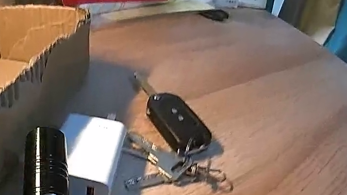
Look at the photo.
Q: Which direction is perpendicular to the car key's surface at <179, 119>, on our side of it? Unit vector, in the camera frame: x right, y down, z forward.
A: x=0.16, y=-0.81, z=-0.56
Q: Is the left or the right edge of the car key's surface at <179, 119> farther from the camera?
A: the right edge
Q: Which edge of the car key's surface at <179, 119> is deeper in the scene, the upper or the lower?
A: the upper edge
